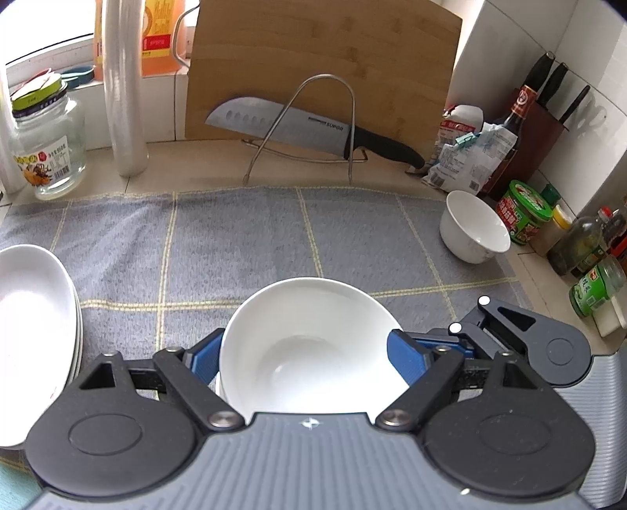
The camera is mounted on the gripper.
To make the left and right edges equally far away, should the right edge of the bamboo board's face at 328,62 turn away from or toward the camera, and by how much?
Turn it toward the camera by 21°.
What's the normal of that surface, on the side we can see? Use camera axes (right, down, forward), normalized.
(0.31, 0.54, -0.78)
